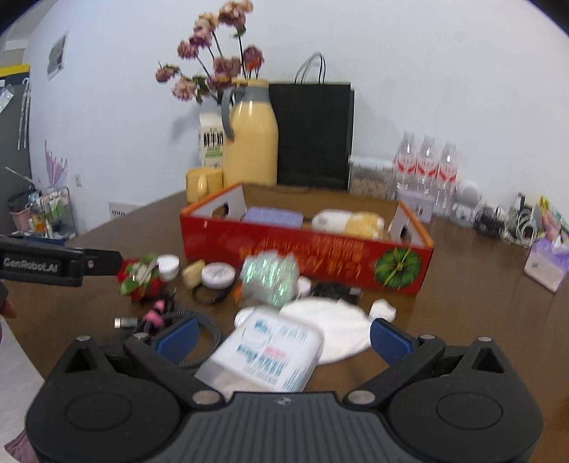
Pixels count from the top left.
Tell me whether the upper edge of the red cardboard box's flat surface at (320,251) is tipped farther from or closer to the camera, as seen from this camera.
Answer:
closer
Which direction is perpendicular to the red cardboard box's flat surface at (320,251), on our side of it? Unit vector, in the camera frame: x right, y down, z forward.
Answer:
(-0.22, 0.39, -0.90)
